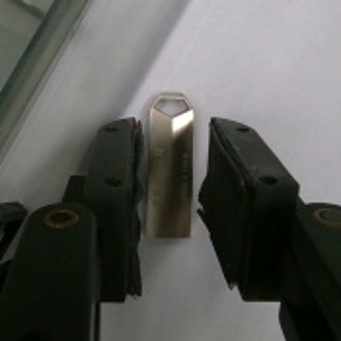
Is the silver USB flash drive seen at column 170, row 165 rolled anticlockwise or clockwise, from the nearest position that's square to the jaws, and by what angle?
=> 1 degree clockwise.
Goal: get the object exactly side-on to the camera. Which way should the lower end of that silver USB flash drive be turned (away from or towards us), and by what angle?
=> Turn it 5 degrees towards us.
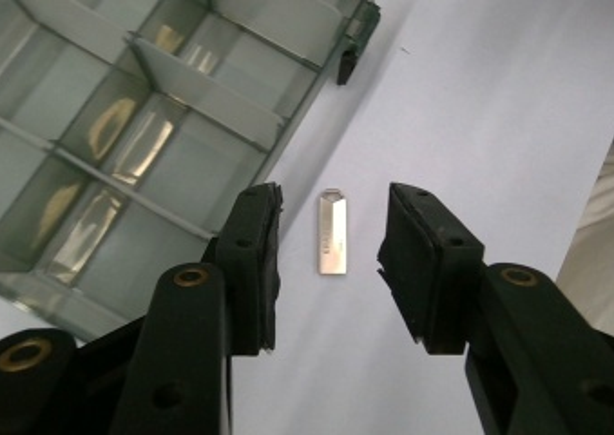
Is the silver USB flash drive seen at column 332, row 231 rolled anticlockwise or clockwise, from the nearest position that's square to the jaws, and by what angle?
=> 1 degree clockwise.
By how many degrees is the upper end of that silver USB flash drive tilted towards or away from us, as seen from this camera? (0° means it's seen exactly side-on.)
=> 6 degrees away from us.
